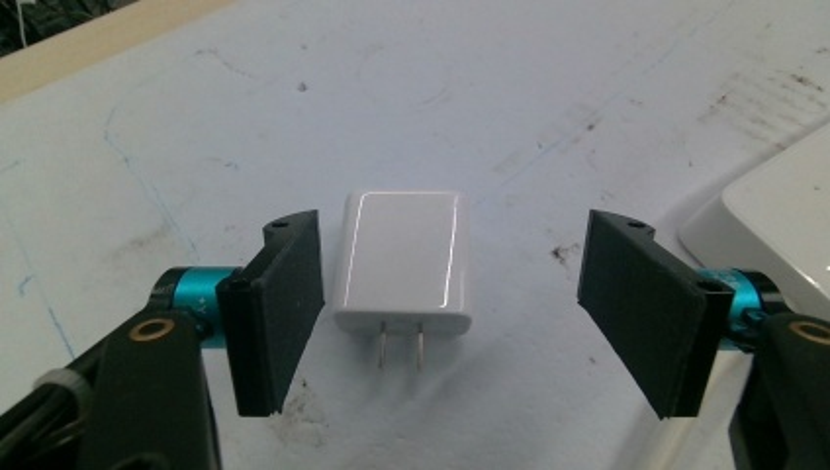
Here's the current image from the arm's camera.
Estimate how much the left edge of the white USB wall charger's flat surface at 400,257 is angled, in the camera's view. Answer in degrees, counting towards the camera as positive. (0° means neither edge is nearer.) -2
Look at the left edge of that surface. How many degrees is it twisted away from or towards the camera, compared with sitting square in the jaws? 0 deg
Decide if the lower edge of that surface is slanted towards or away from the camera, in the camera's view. Towards the camera
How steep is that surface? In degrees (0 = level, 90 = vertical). 1 deg
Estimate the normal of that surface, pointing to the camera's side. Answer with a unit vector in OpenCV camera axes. (0.00, -0.49, -0.87)
